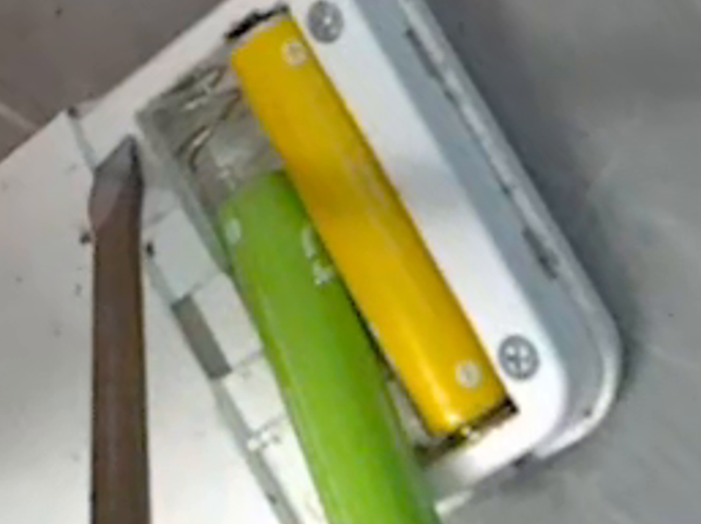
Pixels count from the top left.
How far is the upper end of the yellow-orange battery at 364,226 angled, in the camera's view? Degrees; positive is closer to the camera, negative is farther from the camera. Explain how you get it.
Ends: upper 252,29; lower 478,428
Axis, lower to upper (right, down, forward): [-0.51, -0.86, 0.07]
Result: -5
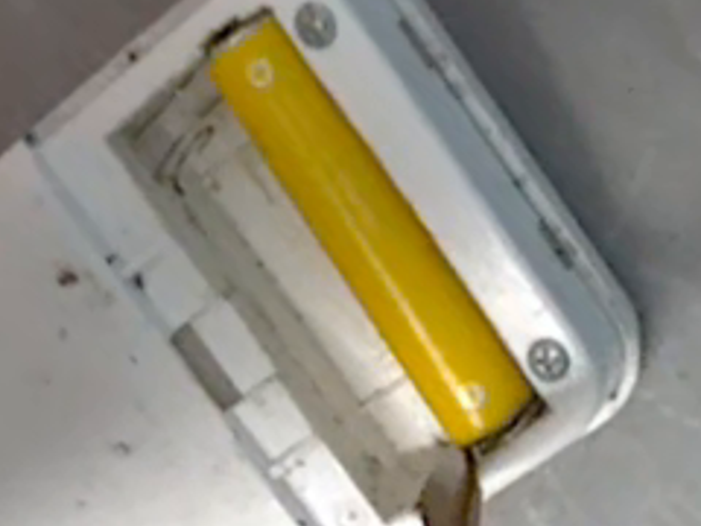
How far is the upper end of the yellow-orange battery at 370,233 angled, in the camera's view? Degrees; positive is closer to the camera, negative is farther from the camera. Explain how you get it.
Ends: upper 233,31; lower 503,431
Axis, lower to upper (right, down, forward): [-0.59, -0.81, -0.04]
Result: 2
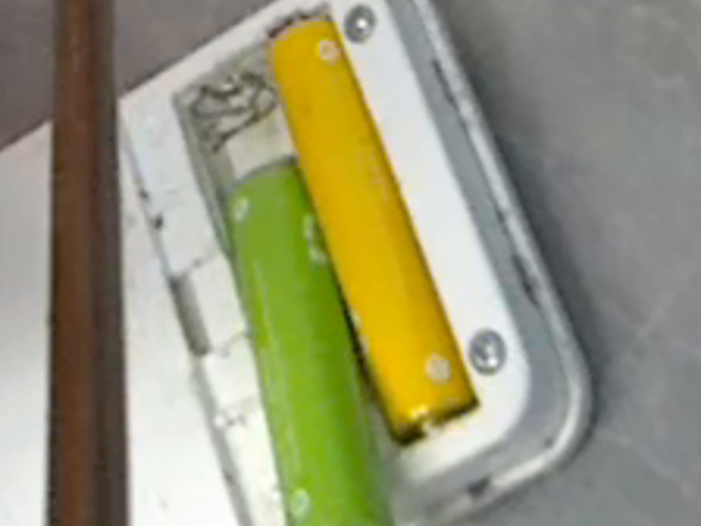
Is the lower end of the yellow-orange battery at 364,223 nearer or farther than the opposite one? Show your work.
Ends: lower 440,432; upper 291,23
Axis, upper to lower (right, down, forward): [0.32, 0.87, -0.38]
Result: nearer
